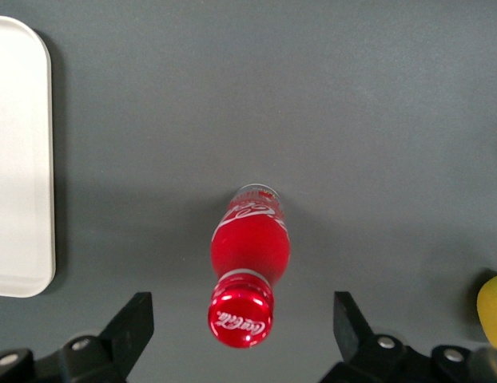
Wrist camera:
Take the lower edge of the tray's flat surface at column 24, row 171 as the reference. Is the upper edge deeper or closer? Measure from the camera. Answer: closer
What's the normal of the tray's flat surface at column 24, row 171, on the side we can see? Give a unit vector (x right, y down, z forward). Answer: x=-0.04, y=0.19, z=-0.98
